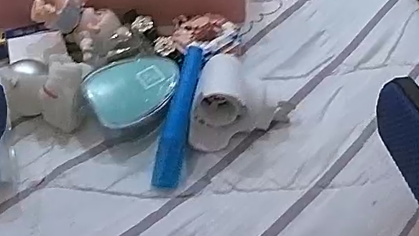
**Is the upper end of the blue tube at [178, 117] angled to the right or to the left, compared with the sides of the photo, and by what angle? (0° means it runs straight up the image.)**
13° right

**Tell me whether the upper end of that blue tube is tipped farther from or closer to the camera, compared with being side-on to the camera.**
farther

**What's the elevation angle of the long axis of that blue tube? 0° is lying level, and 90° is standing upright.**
14°

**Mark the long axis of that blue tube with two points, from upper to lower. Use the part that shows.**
[195, 46] and [161, 189]

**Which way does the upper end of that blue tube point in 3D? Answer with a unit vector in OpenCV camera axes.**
[0.18, -0.92, 0.34]

